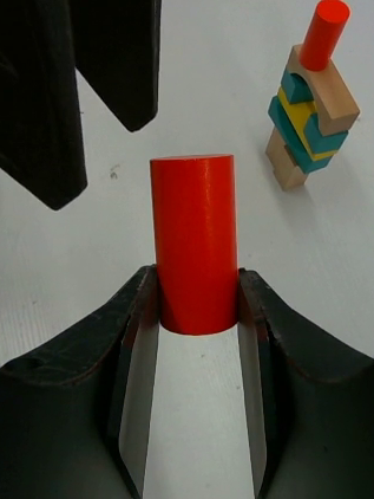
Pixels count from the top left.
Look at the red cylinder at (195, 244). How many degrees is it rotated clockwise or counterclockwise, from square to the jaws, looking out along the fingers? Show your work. Ends: upper (191, 156); lower (200, 333)
Axis, lower to upper (right, down, forward): [-0.05, -0.98, -0.20]
Fingers: [0.02, -0.80, 0.60]
Result: counterclockwise by 3 degrees
